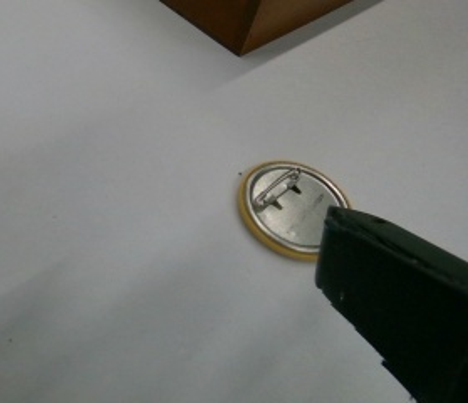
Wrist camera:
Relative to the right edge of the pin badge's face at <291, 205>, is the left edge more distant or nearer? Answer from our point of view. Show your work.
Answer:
Normal (right, down, forward): (0.33, -0.55, -0.77)
Result: nearer
